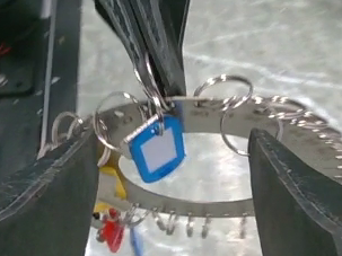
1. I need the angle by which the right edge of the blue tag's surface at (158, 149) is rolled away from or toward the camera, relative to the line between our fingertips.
Away by 22°.
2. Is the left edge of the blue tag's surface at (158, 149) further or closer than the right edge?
Closer.
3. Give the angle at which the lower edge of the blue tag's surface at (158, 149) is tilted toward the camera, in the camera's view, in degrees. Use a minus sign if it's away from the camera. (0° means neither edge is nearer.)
-27
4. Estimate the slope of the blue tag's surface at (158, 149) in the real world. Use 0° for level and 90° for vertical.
54°.
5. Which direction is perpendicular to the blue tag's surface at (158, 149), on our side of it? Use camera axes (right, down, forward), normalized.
x=0.32, y=0.39, z=-0.86
